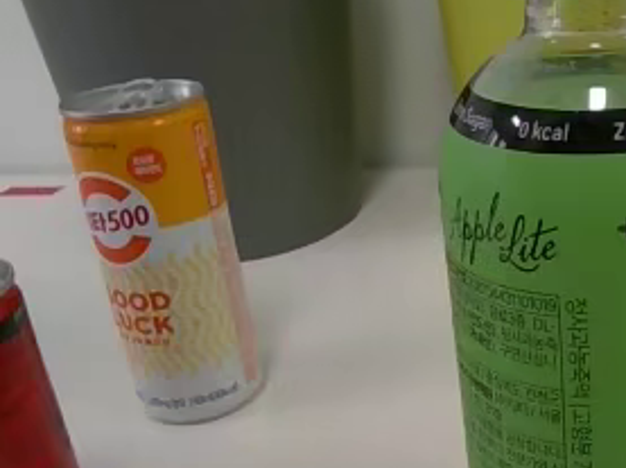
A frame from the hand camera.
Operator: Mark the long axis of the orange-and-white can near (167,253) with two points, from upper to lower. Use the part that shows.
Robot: (129,81) and (205,419)
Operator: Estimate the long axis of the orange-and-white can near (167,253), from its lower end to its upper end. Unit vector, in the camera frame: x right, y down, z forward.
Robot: (-0.13, -0.92, -0.36)
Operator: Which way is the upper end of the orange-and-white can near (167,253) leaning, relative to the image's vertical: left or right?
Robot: Left.
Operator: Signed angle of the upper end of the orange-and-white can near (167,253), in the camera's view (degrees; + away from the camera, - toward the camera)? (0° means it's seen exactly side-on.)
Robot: -22
